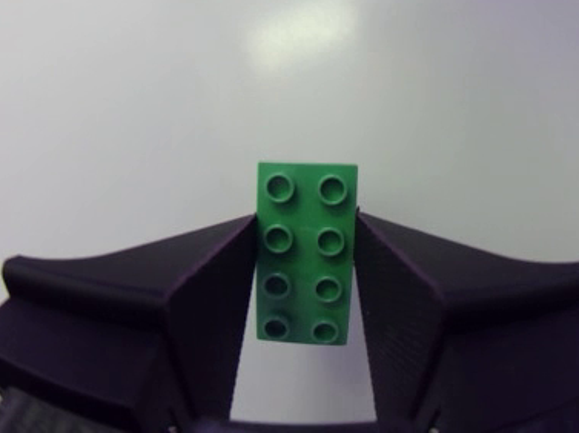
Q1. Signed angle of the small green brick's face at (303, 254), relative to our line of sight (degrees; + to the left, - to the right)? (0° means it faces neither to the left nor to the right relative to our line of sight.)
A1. 6

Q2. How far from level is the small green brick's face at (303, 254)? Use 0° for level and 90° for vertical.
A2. 9 deg

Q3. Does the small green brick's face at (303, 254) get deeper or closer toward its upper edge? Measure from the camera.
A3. Closer

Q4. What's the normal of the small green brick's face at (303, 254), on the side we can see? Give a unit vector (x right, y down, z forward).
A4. (-0.14, 0.10, -0.98)

